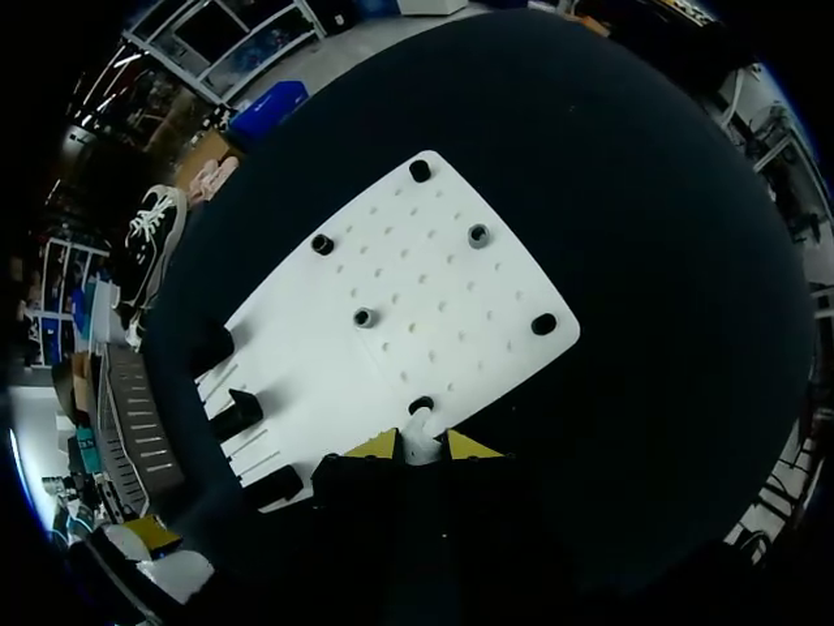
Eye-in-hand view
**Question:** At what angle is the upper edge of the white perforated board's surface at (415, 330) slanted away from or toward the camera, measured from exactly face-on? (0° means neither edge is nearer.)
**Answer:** 3 degrees away from the camera

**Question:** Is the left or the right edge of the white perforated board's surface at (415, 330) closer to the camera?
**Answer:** The right edge

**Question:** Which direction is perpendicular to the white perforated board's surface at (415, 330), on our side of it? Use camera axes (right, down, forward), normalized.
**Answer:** (-0.24, -0.11, -0.96)

